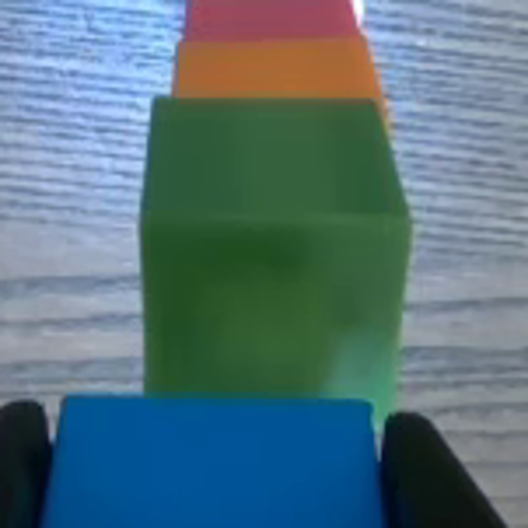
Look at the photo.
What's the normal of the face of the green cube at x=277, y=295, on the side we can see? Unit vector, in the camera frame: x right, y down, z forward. x=0.02, y=0.48, z=-0.88
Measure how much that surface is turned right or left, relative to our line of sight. 2 deg right
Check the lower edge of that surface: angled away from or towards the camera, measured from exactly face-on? away
